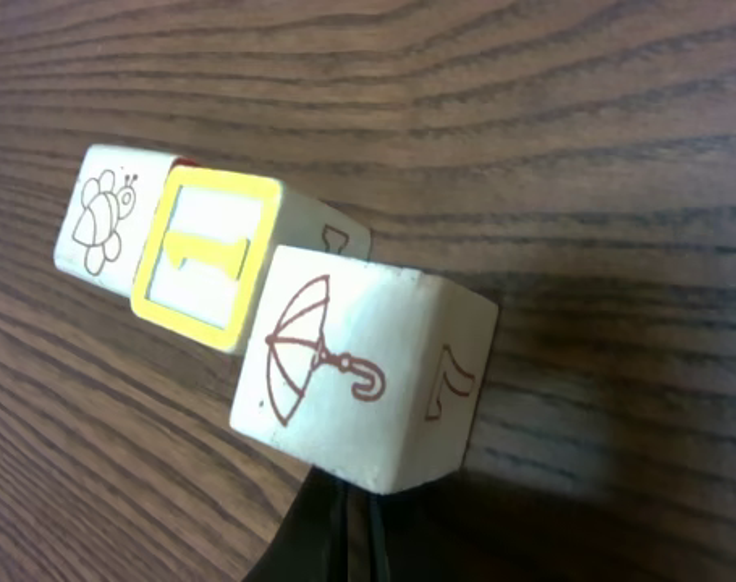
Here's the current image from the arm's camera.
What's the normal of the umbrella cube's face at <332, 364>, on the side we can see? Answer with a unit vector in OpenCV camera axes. x=-0.47, y=-0.16, z=-0.87
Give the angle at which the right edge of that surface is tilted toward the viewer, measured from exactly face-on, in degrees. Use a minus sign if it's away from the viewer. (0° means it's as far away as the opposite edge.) 32
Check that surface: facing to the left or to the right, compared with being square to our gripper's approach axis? left
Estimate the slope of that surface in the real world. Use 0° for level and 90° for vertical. 2 degrees
